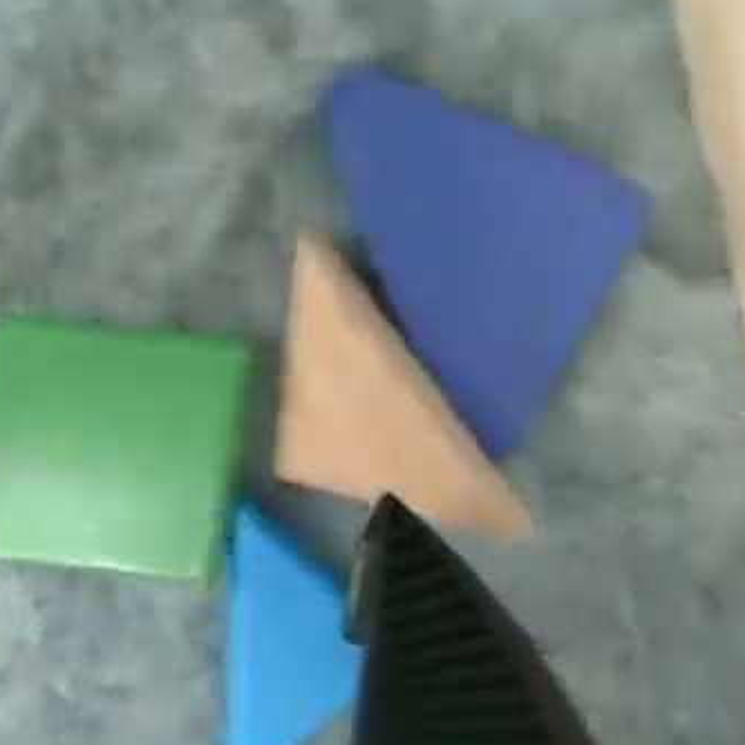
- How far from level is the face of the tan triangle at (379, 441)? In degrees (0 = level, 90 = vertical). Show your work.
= Normal (right, down, forward): x=-0.44, y=0.41, z=-0.79
Up: x=0.25, y=0.26, z=-0.93
Result: 42°
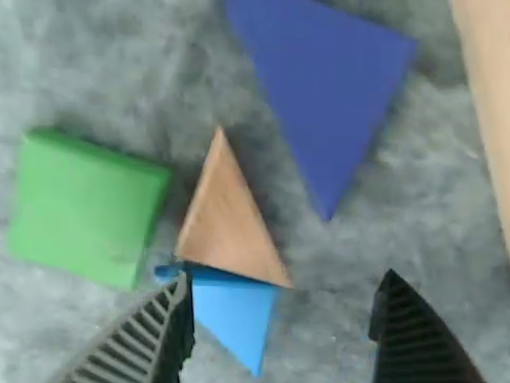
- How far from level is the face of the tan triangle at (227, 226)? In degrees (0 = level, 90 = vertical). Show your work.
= Normal (right, down, forward): x=0.04, y=0.38, z=-0.92
Up: x=0.05, y=0.41, z=-0.91
Result: 2°
